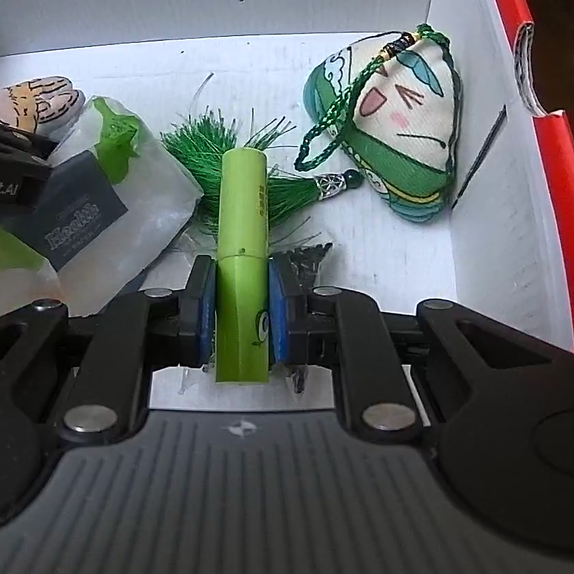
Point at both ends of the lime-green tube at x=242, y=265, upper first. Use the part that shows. x=244, y=146 and x=240, y=383
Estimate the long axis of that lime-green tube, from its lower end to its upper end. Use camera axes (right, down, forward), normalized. x=-0.02, y=-0.95, z=0.32
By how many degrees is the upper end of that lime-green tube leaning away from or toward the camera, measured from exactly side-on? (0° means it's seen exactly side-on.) Away from the camera by 22°.
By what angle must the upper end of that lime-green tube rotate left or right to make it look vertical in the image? Turn it left by 1°.
